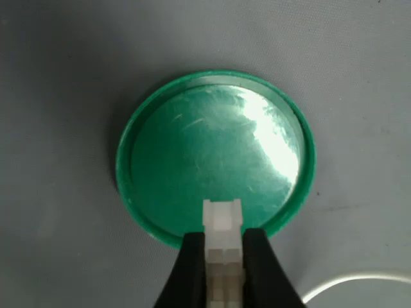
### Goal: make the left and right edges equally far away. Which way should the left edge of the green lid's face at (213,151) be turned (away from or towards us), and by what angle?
Turn it away from us by 2 deg

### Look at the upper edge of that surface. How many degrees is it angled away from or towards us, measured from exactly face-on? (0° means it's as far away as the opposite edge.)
Towards us by 22 deg

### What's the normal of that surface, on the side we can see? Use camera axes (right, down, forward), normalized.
(0.01, 0.38, -0.93)

